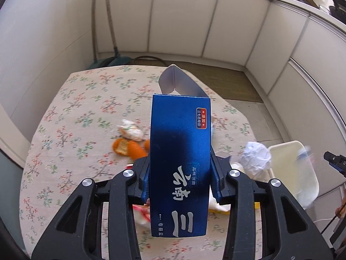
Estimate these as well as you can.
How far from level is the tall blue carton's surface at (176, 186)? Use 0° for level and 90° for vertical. 28°
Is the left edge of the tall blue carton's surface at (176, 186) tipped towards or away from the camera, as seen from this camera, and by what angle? towards by 4°
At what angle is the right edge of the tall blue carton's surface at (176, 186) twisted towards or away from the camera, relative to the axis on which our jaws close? away by 5°
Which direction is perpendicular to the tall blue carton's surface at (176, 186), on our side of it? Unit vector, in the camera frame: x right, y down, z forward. [0.04, -0.10, -0.99]
